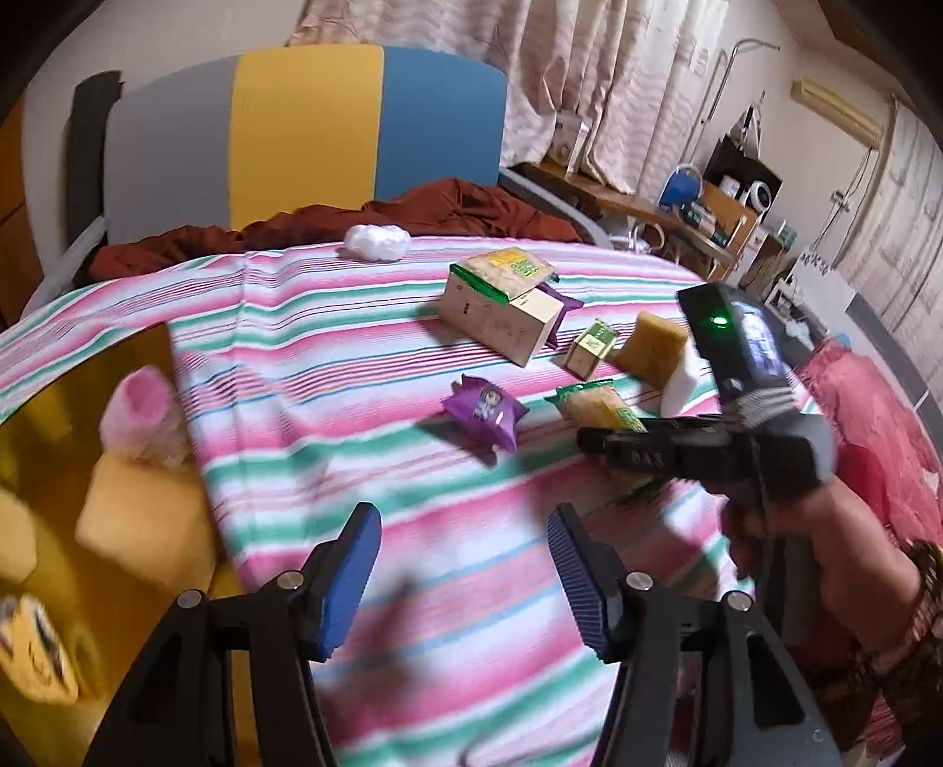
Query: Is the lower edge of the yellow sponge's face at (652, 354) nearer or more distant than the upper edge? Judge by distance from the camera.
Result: more distant
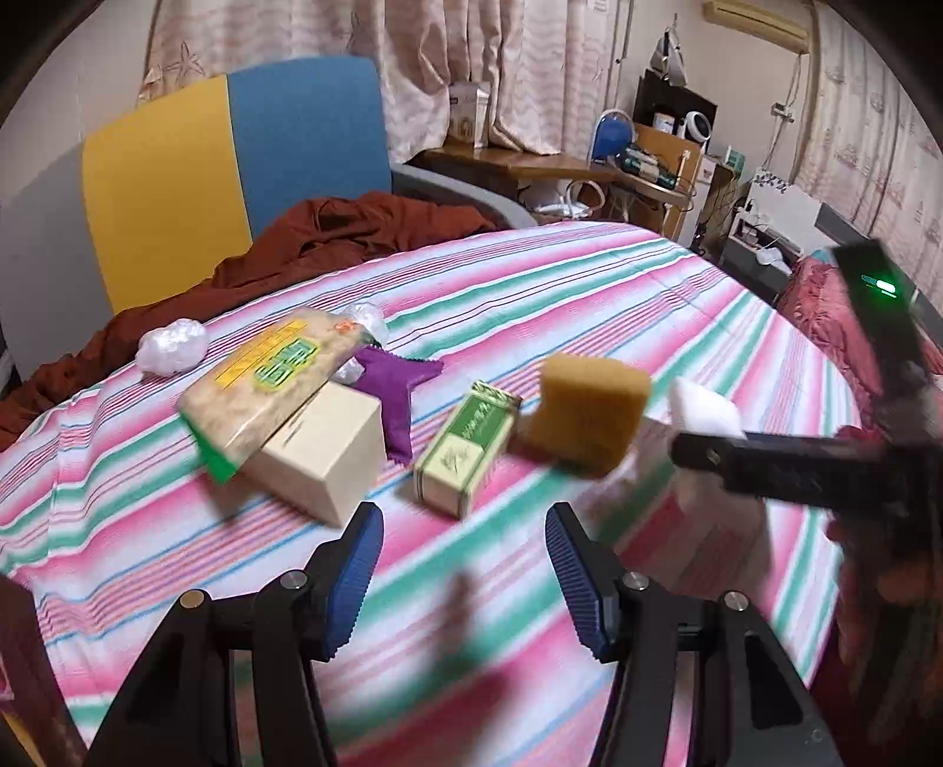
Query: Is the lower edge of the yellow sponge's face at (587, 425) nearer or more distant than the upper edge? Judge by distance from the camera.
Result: more distant
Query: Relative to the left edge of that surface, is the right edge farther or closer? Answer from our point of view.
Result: closer
